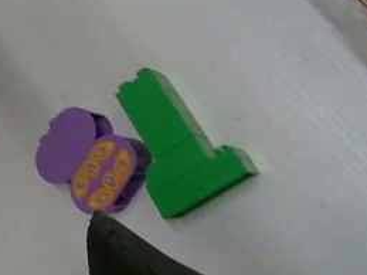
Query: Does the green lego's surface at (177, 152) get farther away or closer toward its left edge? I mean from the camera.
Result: Farther away.
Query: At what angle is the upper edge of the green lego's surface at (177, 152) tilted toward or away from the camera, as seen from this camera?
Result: 4 degrees away from the camera.
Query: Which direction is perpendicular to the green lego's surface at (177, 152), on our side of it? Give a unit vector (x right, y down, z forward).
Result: (-0.31, -0.09, -0.95)
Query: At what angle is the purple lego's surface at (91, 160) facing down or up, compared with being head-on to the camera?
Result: 3 degrees up.
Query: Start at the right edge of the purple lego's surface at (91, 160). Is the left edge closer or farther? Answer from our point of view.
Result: Farther.
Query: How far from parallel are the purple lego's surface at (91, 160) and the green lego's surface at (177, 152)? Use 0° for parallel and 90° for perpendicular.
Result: 0 degrees.
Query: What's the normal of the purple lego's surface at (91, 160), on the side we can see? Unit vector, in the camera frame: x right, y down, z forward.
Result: (-0.31, -0.09, -0.95)
